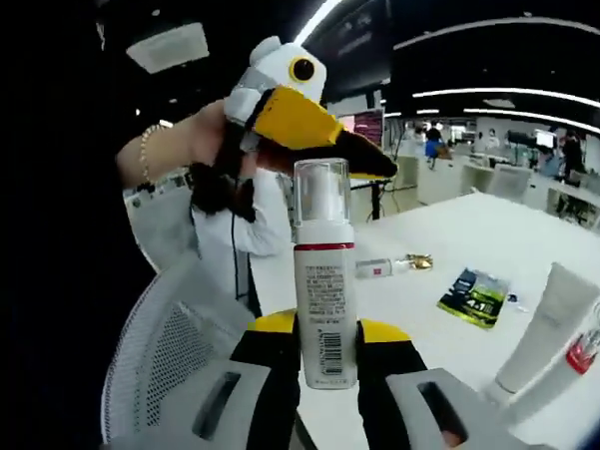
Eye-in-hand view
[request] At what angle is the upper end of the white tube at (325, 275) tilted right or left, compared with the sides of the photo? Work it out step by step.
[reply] Ends: upper (323, 159); lower (329, 389)
Result: Left by 2°.
